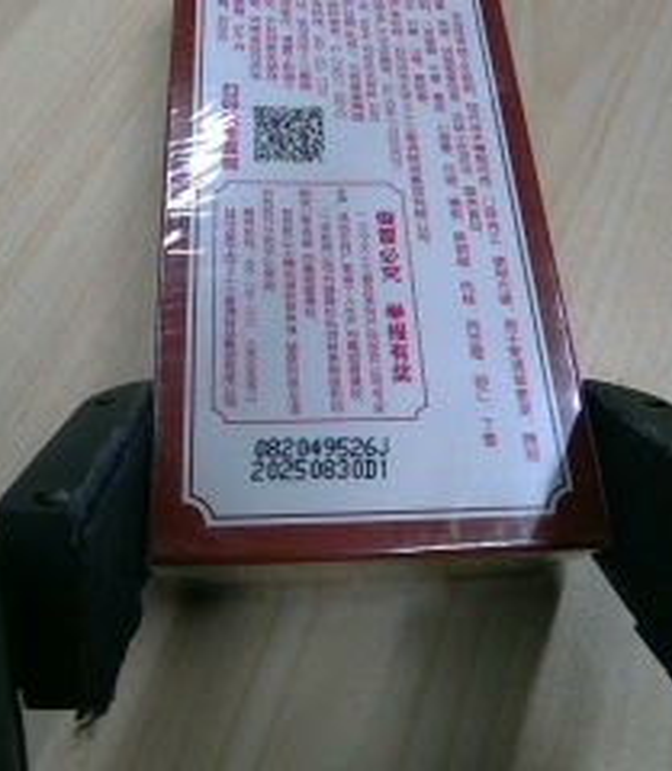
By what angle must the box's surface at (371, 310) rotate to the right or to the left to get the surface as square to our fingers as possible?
turn it to the left by 3°
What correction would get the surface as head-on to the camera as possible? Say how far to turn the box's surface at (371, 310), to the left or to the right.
turn it to the left by 8°
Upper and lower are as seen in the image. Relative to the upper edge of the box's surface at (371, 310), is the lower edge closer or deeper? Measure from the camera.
closer
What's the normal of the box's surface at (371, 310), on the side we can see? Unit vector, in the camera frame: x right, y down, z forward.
(0.07, -0.38, -0.92)
